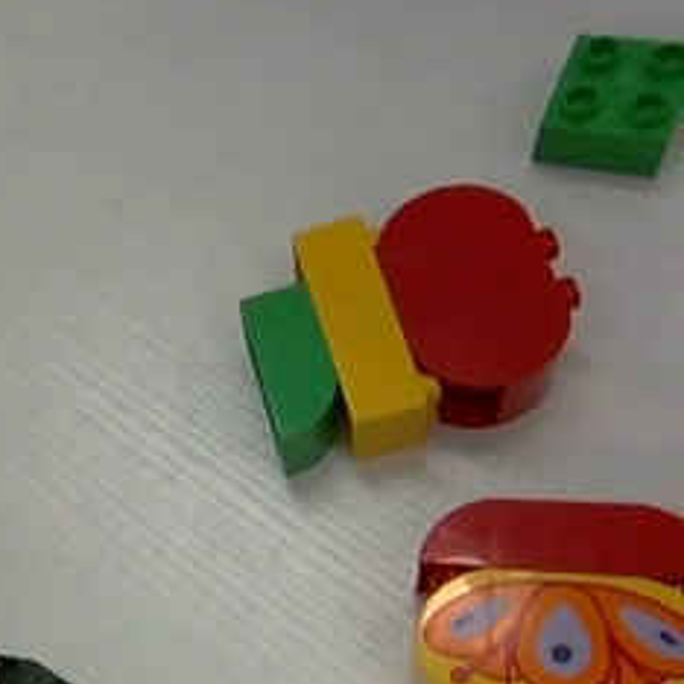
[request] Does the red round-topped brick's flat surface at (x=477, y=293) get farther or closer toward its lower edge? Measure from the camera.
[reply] closer
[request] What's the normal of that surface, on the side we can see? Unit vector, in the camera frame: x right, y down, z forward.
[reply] (-0.02, -0.42, -0.91)
